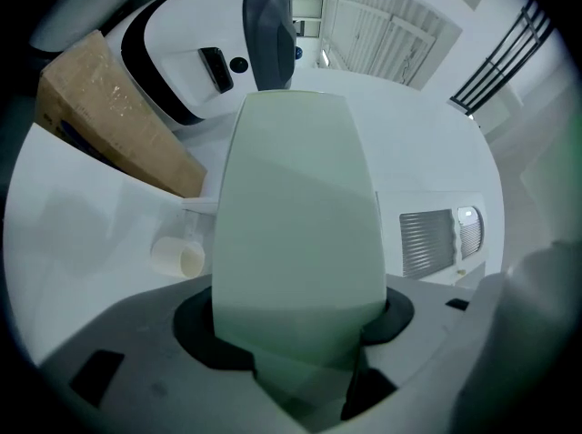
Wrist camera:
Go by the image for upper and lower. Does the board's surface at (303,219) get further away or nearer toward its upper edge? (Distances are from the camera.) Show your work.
Normal (right, down, forward): [0.01, -0.18, -0.98]
Result: further away
